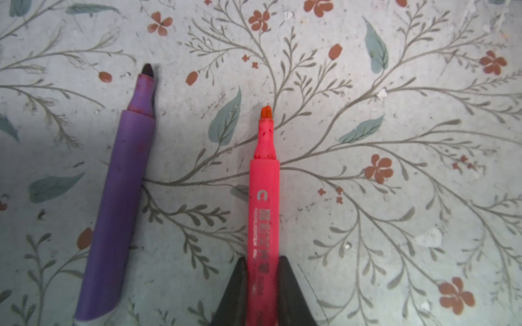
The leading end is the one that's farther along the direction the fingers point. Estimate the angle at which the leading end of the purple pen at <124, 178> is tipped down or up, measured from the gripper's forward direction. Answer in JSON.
{"direction": "up", "degrees": 59}
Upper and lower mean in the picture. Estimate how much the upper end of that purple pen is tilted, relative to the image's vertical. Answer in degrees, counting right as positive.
13
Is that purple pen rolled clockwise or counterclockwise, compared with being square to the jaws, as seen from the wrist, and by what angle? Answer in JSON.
{"direction": "clockwise", "degrees": 13}
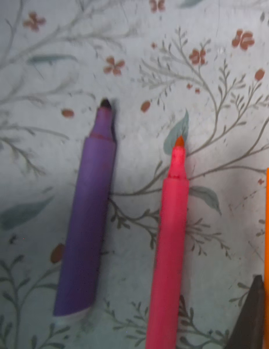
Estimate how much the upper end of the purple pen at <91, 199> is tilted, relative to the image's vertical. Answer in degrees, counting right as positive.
9
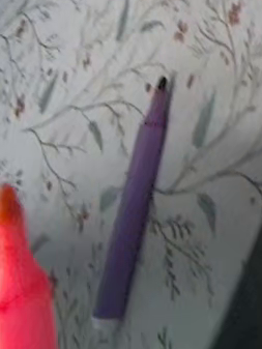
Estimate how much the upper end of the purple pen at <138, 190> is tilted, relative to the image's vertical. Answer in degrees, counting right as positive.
14
